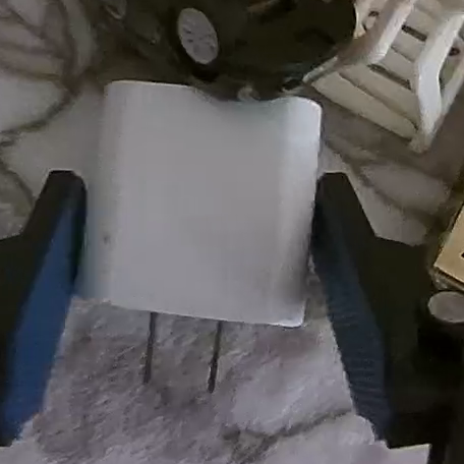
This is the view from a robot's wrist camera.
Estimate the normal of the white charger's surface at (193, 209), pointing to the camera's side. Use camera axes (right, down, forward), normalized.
x=0.00, y=-0.01, z=-1.00
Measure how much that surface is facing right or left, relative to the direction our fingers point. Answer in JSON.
{"direction": "left", "degrees": 5}
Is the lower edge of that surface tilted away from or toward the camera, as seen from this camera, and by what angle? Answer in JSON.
{"direction": "toward", "degrees": 3}
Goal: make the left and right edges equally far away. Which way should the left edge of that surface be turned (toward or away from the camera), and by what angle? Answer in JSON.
{"turn": "toward", "degrees": 3}
